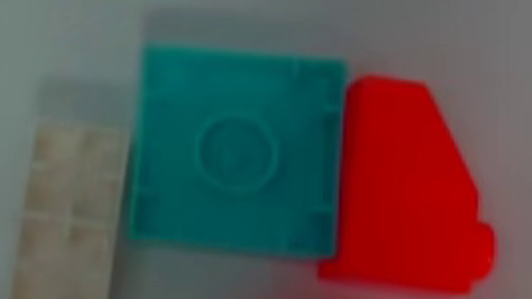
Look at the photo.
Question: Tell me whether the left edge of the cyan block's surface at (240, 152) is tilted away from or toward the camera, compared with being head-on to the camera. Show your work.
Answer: Normal (right, down, forward): (0.20, -0.10, -0.98)
Result: Toward the camera.

